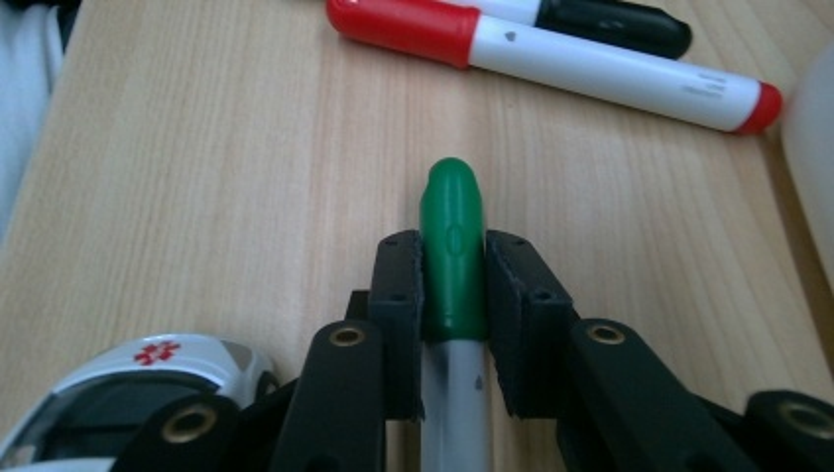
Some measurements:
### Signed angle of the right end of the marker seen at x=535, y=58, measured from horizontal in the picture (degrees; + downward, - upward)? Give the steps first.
Ends: right x=778, y=112; left x=326, y=14
Result: 12

